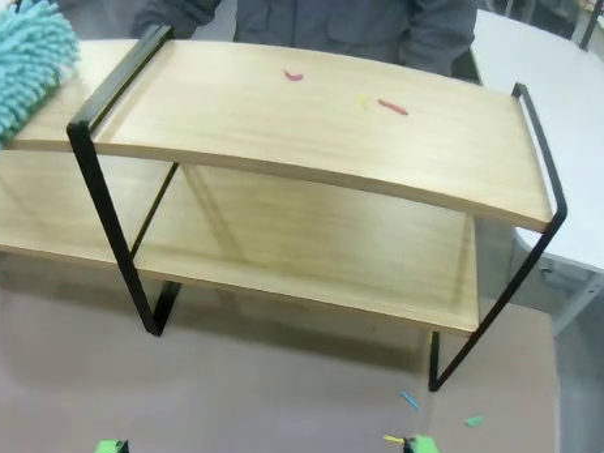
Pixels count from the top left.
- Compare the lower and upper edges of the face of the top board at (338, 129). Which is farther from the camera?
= the upper edge
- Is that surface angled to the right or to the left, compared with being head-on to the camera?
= to the right
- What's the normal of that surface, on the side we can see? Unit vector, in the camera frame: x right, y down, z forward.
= (0.08, -0.65, -0.75)
